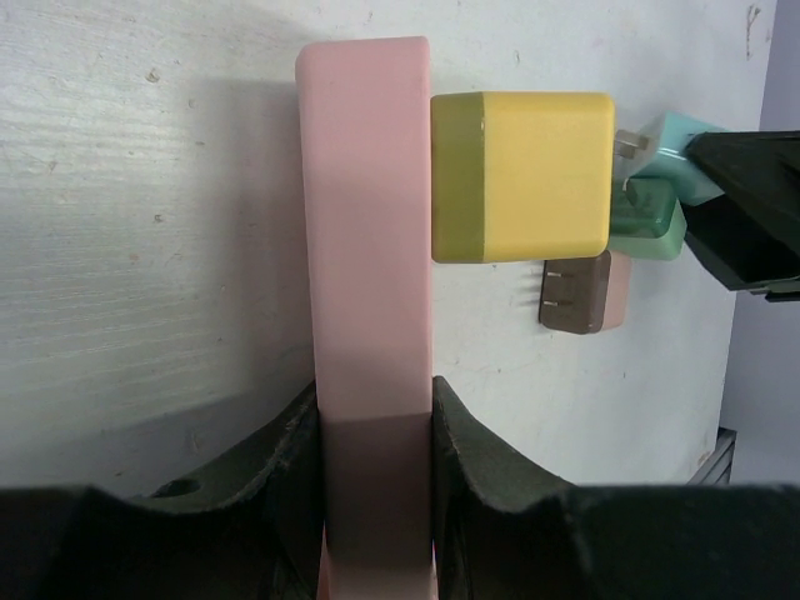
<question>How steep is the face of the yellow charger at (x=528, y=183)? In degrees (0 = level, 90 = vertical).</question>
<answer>36 degrees.</answer>
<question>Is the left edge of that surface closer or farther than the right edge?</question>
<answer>Closer.</answer>
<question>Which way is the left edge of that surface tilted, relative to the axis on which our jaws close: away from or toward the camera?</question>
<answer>Toward.</answer>
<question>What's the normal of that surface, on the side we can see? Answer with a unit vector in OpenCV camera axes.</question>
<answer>x=0.14, y=0.16, z=-0.98</answer>
